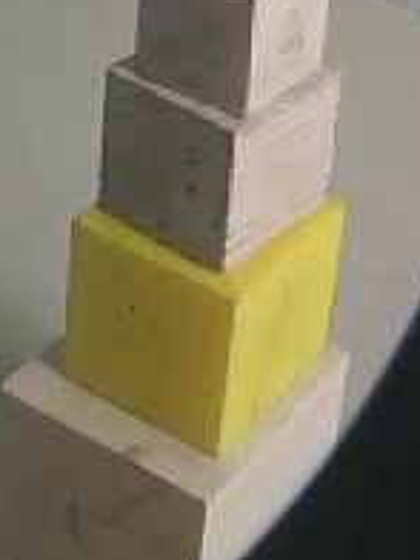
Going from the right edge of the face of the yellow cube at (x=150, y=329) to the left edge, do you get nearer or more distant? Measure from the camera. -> more distant
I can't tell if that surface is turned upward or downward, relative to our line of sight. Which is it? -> downward
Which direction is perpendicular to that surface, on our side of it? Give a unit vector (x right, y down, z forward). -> (-0.58, 0.47, -0.66)
